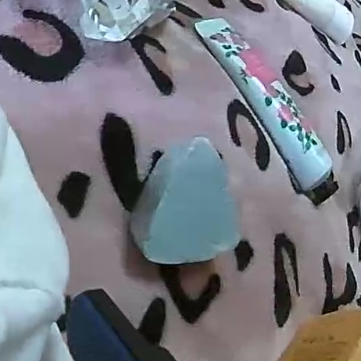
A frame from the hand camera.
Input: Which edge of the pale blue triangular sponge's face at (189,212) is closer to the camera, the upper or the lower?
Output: The upper edge
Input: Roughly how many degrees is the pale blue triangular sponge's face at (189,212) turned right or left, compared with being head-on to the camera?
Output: Right by 37°
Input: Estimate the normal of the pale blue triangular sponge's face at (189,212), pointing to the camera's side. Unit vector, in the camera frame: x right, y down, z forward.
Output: x=0.58, y=0.08, z=-0.81
